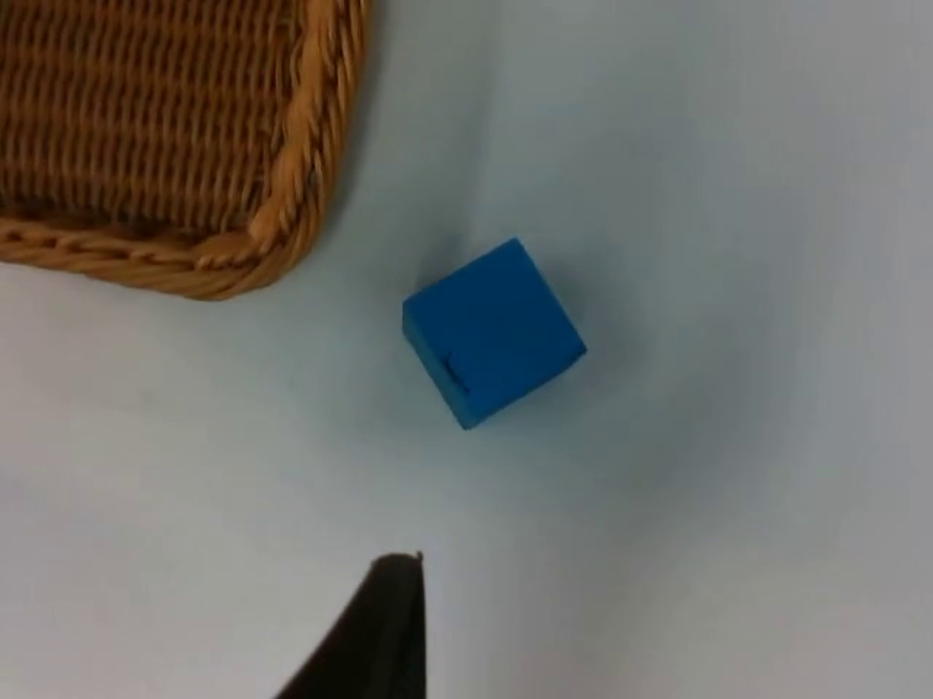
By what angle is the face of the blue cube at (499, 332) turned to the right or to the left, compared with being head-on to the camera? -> Right by 6°
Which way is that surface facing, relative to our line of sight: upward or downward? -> Up
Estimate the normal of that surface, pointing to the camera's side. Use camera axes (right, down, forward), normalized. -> (0.06, -0.22, -0.97)
